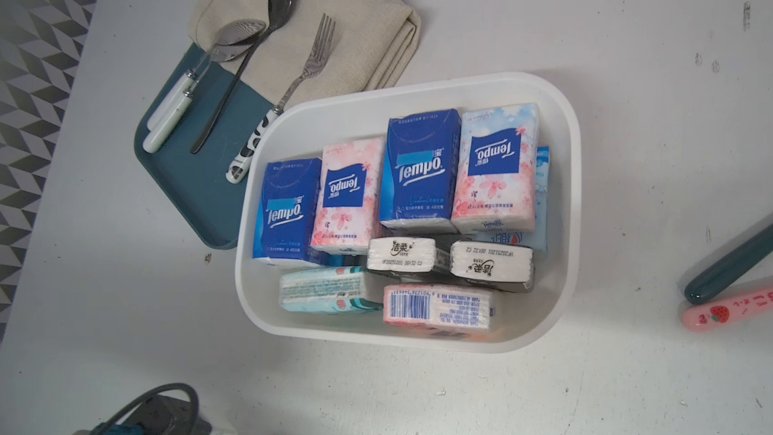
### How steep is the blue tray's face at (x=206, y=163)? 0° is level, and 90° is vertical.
3 degrees

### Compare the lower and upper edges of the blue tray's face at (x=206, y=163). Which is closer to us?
lower

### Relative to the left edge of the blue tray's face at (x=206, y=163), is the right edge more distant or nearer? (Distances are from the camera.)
nearer

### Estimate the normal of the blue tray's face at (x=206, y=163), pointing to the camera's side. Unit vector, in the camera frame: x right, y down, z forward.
(-0.45, -0.30, -0.84)

